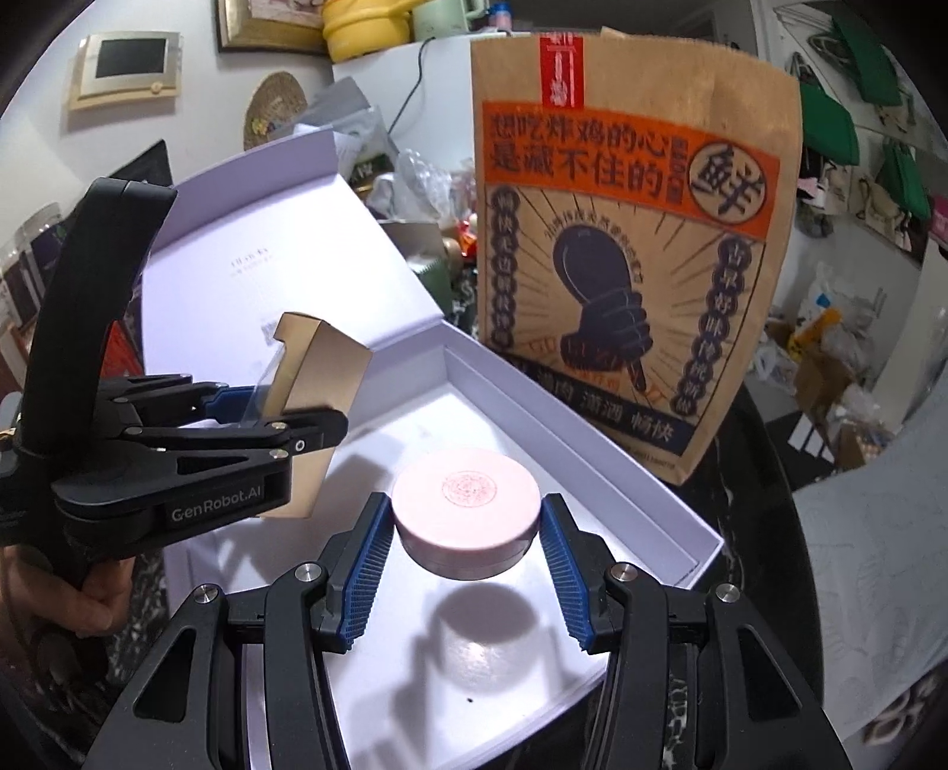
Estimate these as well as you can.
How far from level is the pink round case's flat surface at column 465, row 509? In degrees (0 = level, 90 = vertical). 9 degrees
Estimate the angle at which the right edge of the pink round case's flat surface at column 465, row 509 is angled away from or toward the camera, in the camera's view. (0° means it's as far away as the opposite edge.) 0 degrees
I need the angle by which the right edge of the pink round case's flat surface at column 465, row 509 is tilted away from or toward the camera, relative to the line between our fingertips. 0 degrees
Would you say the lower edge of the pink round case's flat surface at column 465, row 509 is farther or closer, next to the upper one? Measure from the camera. closer
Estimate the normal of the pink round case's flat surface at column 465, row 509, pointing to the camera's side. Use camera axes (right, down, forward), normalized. [0.01, -0.85, -0.53]
